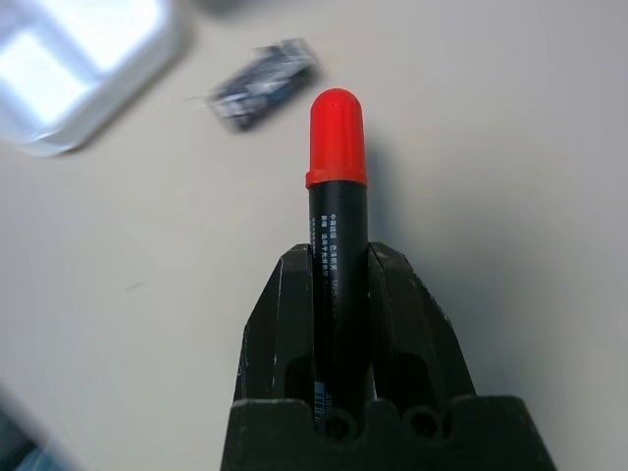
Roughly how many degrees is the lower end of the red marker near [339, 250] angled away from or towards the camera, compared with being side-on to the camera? 5 deg towards
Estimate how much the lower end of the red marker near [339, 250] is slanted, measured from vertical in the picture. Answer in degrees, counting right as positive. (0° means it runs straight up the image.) 2
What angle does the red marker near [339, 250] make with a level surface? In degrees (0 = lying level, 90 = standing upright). 2 deg
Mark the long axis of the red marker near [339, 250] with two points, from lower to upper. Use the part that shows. [344, 417] and [333, 89]
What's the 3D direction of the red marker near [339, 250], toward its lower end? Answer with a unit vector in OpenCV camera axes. [0.03, 0.99, -0.12]
